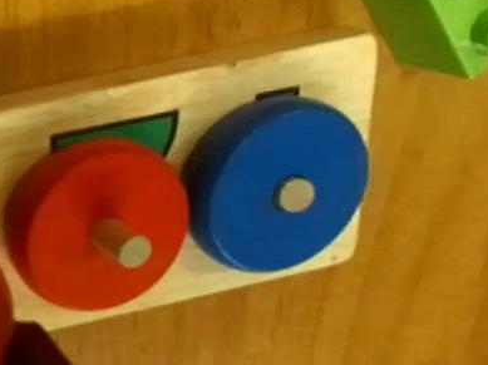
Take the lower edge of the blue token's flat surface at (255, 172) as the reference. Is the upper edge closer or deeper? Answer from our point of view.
closer
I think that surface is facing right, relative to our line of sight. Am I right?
yes
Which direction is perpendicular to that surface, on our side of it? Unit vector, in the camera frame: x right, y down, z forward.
[0.56, 0.31, -0.77]
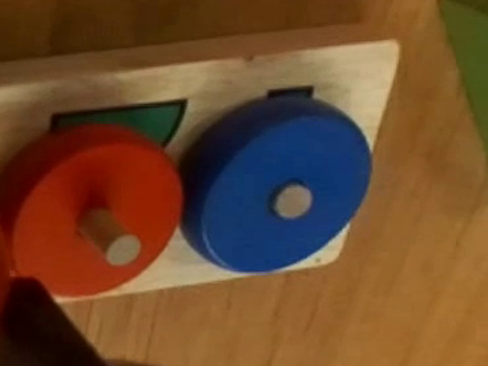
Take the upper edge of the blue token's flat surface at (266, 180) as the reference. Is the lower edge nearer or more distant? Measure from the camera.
more distant
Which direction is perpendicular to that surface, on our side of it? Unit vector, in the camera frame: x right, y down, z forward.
[0.51, 0.47, -0.72]
